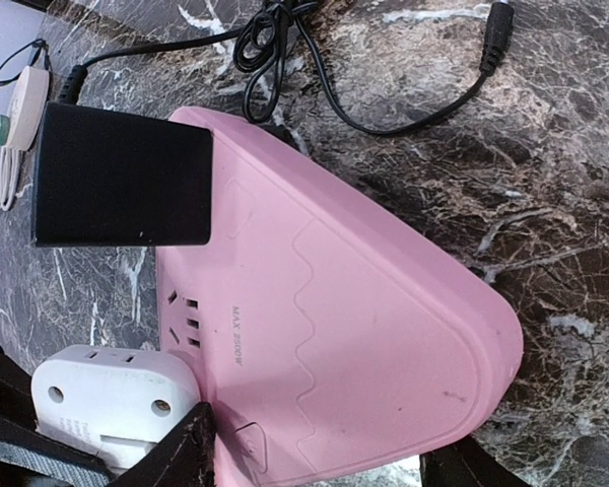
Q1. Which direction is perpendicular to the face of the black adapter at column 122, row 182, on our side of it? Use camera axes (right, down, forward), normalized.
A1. (0.63, 0.01, -0.78)

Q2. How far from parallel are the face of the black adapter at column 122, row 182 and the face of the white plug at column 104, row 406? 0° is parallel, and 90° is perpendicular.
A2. 30°

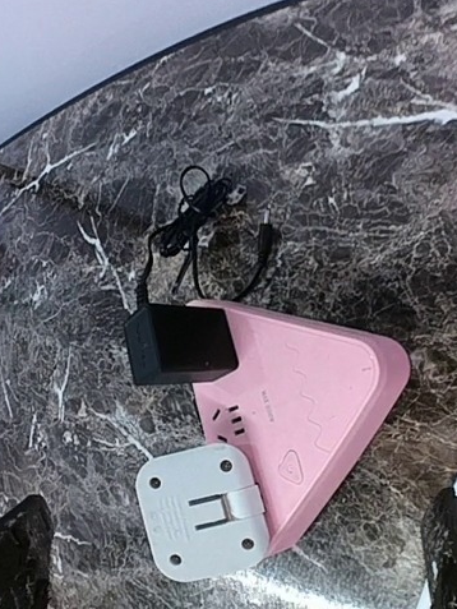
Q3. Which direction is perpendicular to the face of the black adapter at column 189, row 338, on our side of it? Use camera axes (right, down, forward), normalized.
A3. (0.60, -0.34, -0.73)

